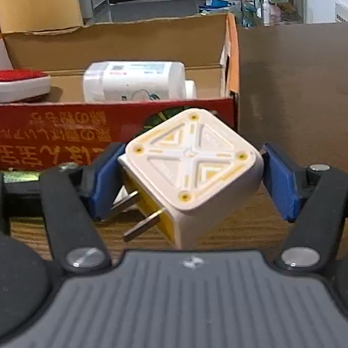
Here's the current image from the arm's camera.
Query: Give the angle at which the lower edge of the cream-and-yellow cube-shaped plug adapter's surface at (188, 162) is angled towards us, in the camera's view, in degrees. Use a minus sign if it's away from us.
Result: 39
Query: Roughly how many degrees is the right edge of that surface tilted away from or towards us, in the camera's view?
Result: 0 degrees
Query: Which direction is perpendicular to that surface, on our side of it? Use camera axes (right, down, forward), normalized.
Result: [-0.03, -0.61, -0.79]
